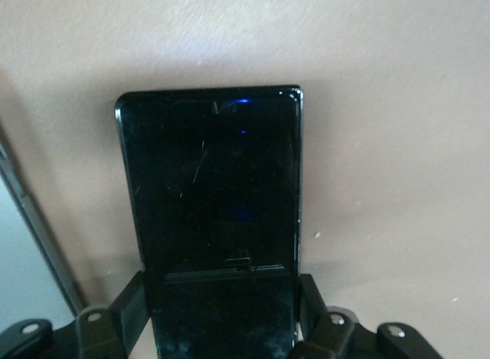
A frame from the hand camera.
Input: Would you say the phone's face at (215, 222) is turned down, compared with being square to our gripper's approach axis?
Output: yes
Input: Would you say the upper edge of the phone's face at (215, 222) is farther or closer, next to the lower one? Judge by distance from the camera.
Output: closer
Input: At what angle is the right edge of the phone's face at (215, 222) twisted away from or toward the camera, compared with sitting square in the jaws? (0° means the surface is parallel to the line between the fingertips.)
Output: away by 2 deg
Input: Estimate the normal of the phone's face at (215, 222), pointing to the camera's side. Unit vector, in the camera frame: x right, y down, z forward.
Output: [0.03, 0.30, -0.95]
